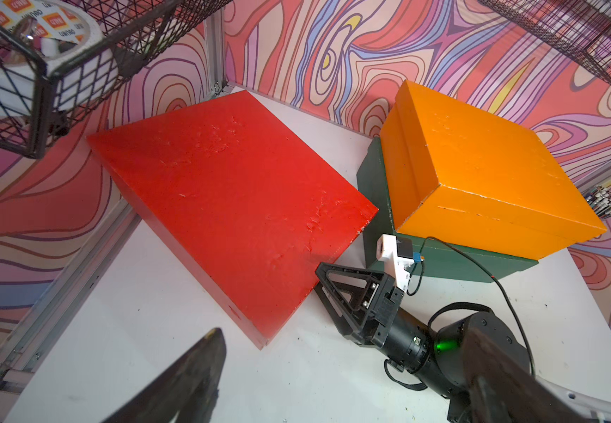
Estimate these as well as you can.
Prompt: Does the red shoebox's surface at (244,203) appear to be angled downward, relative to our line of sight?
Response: no

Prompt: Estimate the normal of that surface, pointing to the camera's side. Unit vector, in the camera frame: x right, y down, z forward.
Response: (0.19, -0.54, -0.82)

